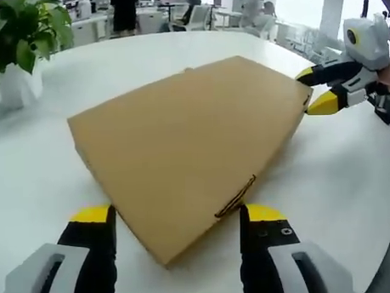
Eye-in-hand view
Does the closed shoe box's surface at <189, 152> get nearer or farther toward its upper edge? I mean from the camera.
farther
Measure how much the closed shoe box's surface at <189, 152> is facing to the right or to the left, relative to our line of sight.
right by 4 deg
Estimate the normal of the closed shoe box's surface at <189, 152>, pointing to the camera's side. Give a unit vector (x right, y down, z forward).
x=0.07, y=-0.70, z=-0.71
